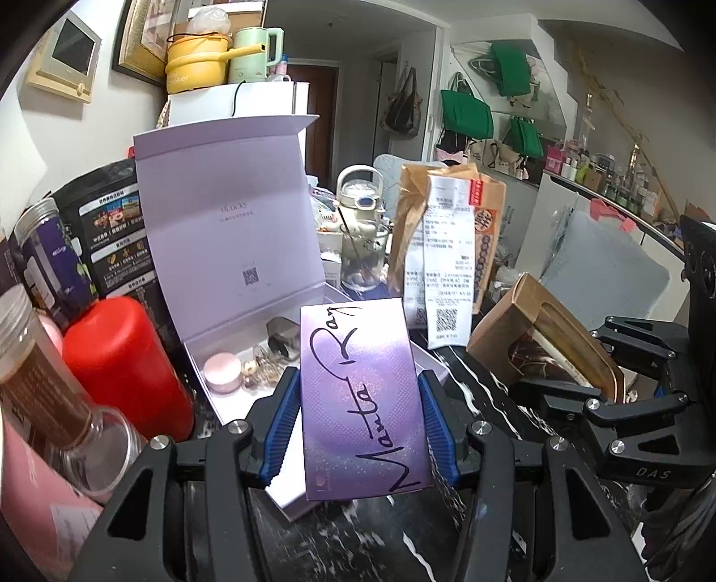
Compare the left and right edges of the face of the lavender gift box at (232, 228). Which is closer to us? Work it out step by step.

Normal (right, down, forward): x=0.67, y=0.13, z=-0.74
Result: left

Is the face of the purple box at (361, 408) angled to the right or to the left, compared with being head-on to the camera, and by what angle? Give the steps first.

Normal (right, down, forward): x=0.02, y=-0.56, z=-0.83
Result: right by 2°

